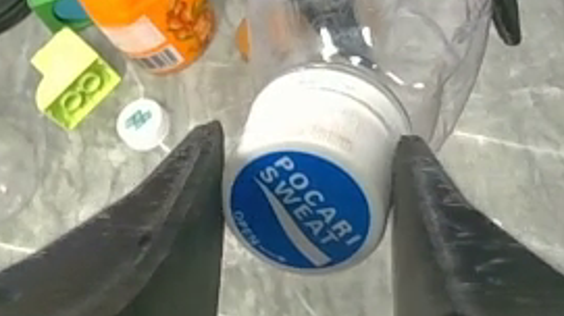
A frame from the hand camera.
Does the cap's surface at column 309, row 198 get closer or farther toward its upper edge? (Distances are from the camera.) closer
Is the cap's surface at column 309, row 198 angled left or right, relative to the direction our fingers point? left
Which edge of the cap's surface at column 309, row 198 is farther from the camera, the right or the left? the left edge
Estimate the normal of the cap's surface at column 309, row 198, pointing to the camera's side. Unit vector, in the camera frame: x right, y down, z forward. (-0.24, 0.48, -0.84)
